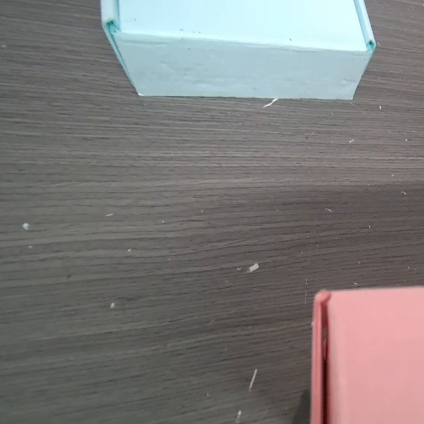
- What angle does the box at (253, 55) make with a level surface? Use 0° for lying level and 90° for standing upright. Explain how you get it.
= Ends: left (112, 54); right (374, 56)
Axis, right to left (right, down, forward): (-0.99, 0.15, 0.08)
Up: (-0.09, -0.38, -0.92)
Result: 2 deg
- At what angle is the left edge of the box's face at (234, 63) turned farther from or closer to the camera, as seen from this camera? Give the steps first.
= Normal (right, down, forward): (0.08, 0.91, -0.41)
Result: 5 deg closer to the camera
